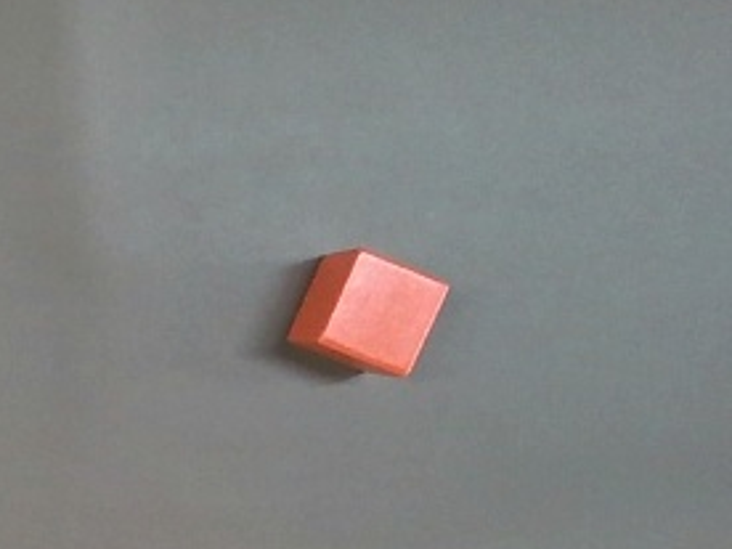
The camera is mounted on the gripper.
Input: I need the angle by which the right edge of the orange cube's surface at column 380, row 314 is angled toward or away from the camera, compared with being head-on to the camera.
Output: Away by 26 deg.
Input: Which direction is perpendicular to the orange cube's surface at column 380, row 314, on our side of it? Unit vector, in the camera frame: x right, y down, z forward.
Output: [0.43, -0.06, -0.90]
